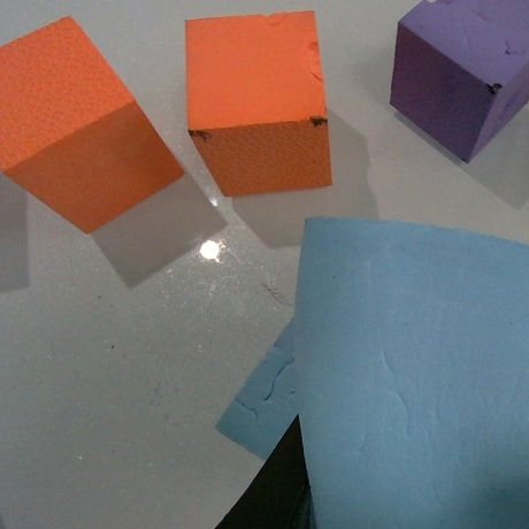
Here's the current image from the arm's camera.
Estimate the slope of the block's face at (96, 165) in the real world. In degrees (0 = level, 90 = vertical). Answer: 88°
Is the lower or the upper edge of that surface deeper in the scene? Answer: lower
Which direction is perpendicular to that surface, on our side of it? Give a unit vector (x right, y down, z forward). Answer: [0.57, 0.75, -0.34]
